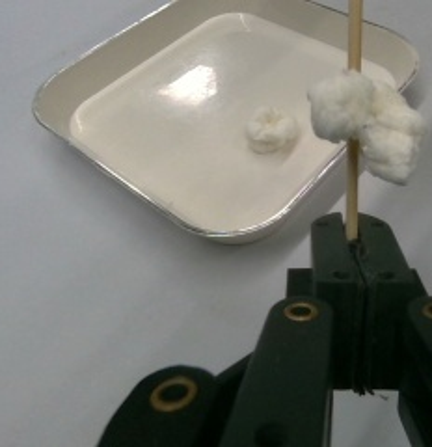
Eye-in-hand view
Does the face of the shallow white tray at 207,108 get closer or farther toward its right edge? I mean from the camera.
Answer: closer
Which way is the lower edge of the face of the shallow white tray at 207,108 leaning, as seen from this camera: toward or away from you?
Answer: toward me
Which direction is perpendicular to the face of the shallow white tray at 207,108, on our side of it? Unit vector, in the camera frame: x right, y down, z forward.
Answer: (-0.22, -0.54, -0.81)
